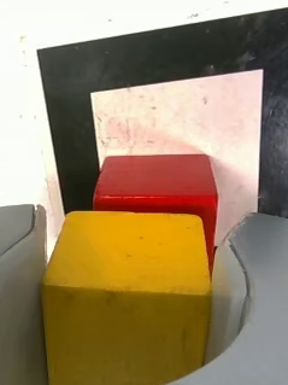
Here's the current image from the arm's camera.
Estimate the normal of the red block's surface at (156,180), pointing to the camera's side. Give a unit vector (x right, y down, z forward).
(-0.01, -0.91, -0.40)
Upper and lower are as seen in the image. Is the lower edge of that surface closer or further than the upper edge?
Closer
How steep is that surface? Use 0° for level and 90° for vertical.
89 degrees
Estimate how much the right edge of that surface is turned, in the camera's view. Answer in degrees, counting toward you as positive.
0
